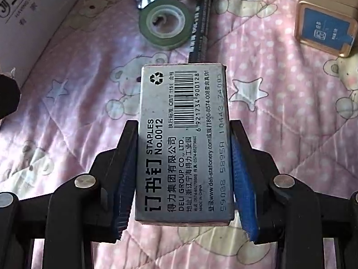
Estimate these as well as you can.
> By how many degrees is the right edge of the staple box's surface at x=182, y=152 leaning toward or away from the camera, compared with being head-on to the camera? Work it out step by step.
Normal (right, down, forward): x=-0.08, y=-0.26, z=-0.96
Result: toward by 4°
